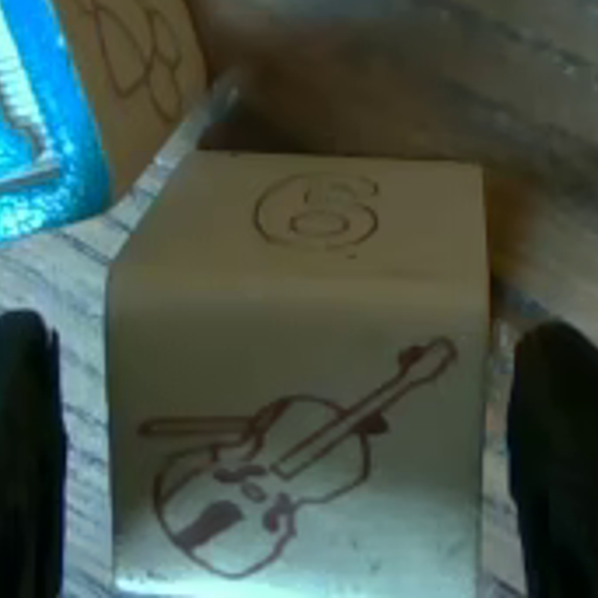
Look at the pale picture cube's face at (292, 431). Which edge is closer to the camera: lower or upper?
the upper edge
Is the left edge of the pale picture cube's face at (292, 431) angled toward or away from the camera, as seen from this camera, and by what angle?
away from the camera by 5 degrees
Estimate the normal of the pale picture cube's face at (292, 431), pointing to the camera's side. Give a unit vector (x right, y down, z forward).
[-0.07, 0.40, -0.92]
